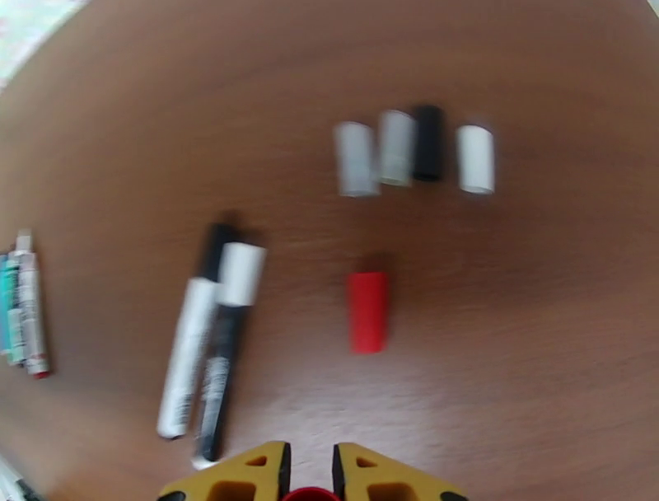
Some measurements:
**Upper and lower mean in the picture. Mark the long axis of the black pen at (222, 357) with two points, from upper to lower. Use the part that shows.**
(247, 243) and (204, 469)

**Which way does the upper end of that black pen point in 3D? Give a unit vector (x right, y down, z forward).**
(0.26, -0.97, -0.01)

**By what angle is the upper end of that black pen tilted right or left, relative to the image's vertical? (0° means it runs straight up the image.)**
11° right

